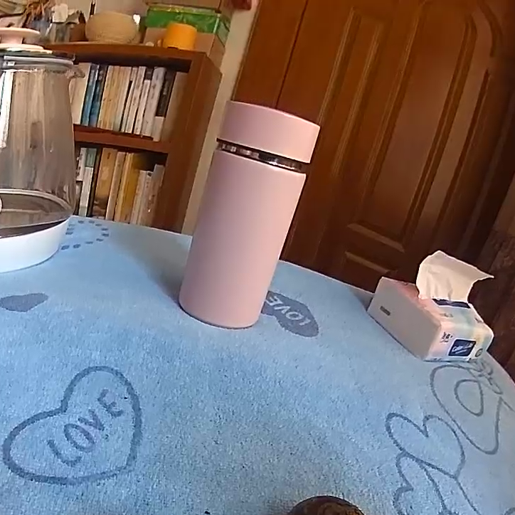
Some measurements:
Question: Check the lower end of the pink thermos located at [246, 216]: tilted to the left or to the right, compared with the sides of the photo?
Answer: To the left

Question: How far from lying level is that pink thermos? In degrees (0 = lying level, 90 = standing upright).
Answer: 89 degrees

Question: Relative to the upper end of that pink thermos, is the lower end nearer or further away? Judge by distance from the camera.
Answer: Further away

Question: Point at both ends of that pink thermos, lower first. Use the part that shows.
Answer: [211, 325] and [280, 110]

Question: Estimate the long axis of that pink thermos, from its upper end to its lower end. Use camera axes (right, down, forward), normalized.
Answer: [-0.32, 0.90, 0.29]

